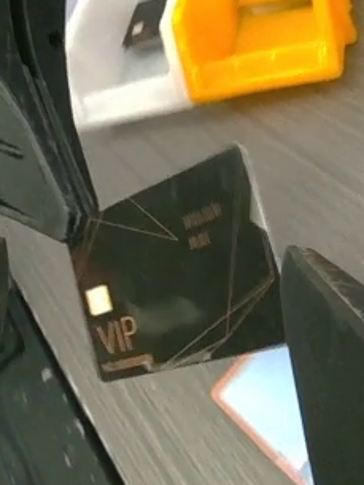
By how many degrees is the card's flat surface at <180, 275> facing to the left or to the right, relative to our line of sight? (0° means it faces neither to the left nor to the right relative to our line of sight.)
to the left by 42 deg
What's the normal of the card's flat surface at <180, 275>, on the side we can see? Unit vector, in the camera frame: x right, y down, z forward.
[-0.66, 0.10, -0.74]
